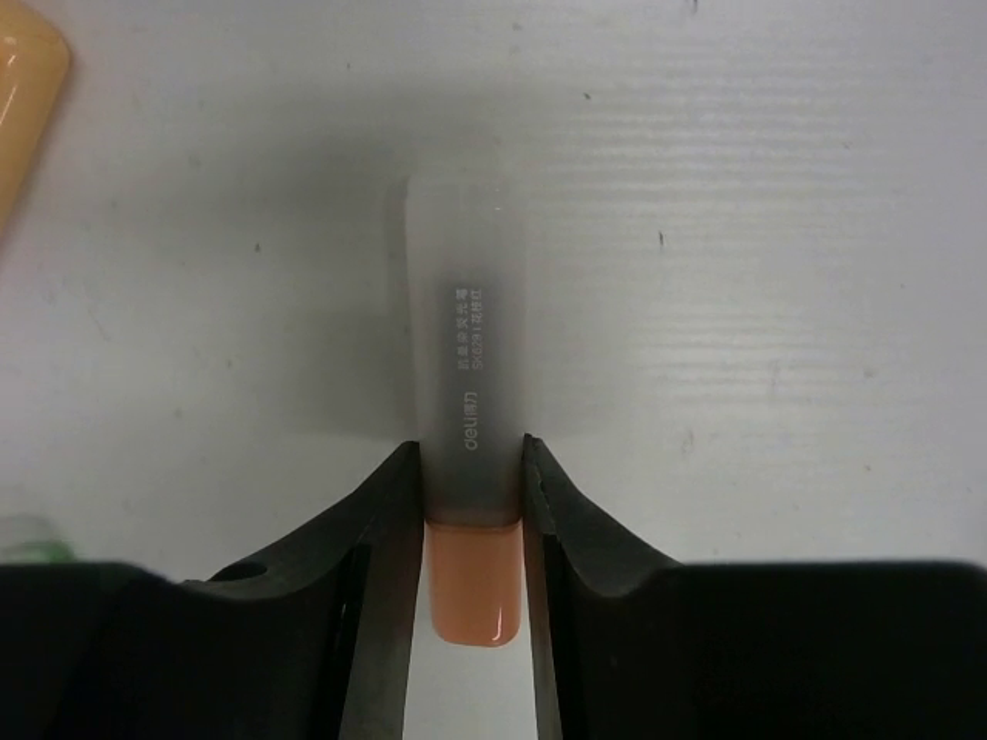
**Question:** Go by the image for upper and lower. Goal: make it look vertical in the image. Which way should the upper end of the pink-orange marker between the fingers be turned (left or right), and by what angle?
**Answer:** 0 degrees.

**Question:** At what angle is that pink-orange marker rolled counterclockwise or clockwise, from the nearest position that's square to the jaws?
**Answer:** 2 degrees clockwise.

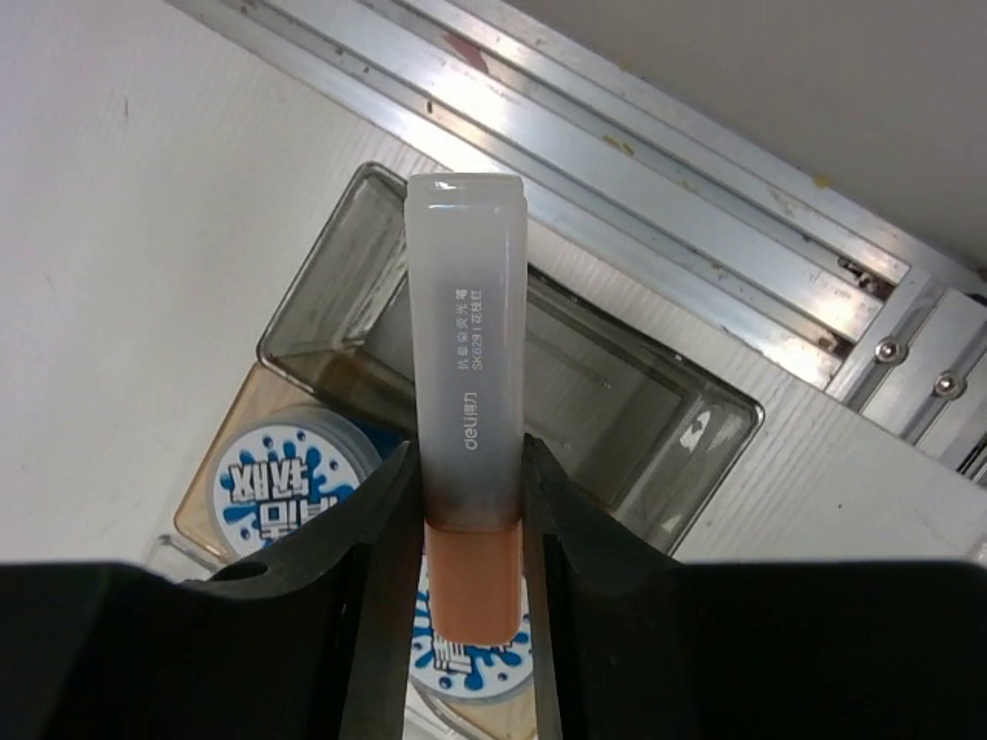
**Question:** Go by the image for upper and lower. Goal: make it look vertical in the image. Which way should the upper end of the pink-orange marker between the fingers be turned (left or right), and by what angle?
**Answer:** Turn it 1 degree right.

